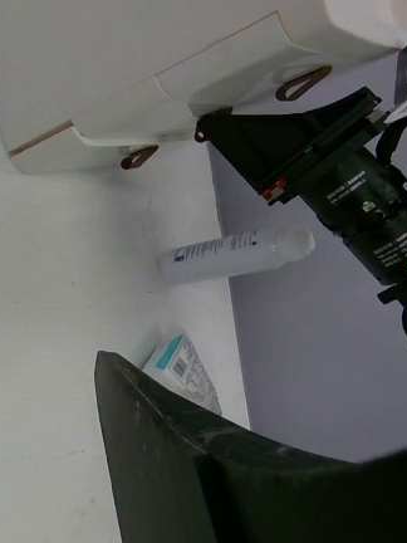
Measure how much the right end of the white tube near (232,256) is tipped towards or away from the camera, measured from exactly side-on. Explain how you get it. Ends: right (314,240); left (159,270)
Axis, left to right (right, down, forward): [0.89, -0.16, -0.43]
Result: towards by 23°
